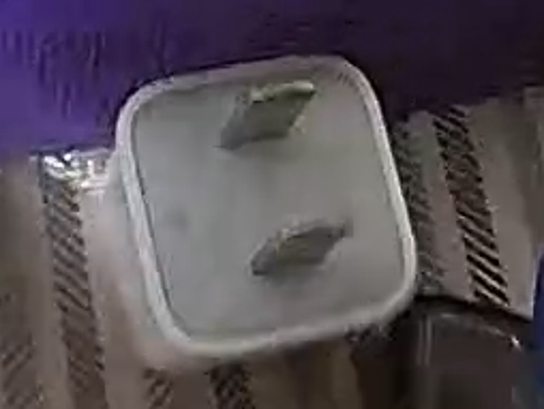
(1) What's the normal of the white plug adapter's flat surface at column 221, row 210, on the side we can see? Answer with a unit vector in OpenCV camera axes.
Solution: [0.19, -0.18, -0.96]
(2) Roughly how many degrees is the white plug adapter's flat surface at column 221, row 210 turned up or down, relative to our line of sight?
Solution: up by 10 deg
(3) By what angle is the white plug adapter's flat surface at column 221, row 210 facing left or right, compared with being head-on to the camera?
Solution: right by 9 deg
